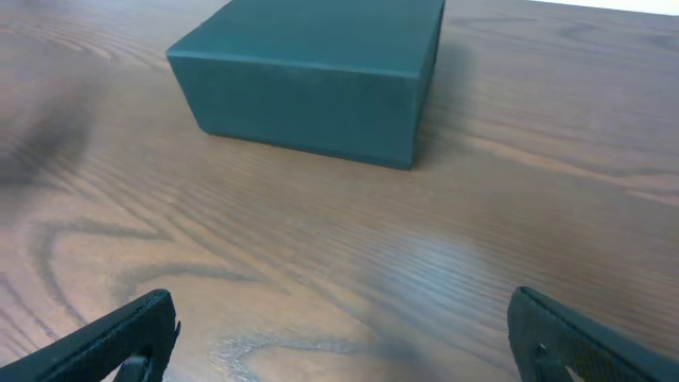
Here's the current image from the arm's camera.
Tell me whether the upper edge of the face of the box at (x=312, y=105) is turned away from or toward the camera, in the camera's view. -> Toward.
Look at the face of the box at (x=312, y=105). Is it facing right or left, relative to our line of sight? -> Left.
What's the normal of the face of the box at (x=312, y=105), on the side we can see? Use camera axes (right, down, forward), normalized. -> [-0.29, 0.75, -0.59]
